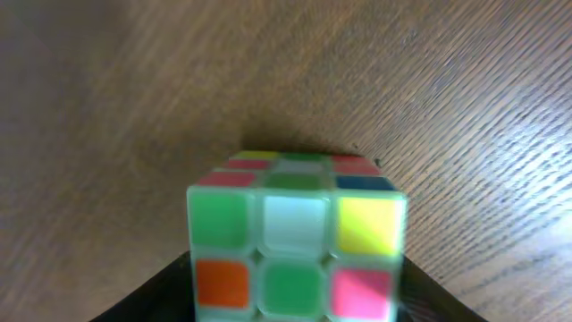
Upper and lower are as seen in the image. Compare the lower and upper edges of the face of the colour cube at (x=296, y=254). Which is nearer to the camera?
The upper edge.

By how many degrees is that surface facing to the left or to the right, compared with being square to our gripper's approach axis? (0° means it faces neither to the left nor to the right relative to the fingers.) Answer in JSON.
{"direction": "left", "degrees": 5}

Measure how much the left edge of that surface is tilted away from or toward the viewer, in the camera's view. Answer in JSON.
{"direction": "away", "degrees": 4}

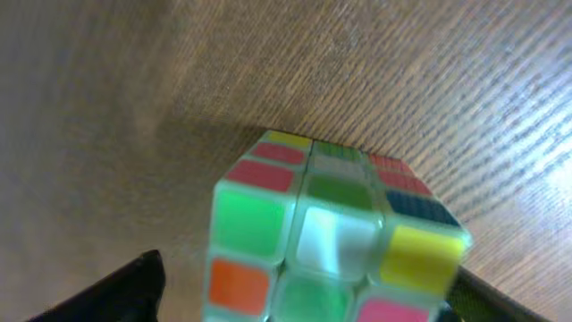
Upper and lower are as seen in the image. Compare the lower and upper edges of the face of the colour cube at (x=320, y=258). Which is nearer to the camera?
The upper edge.

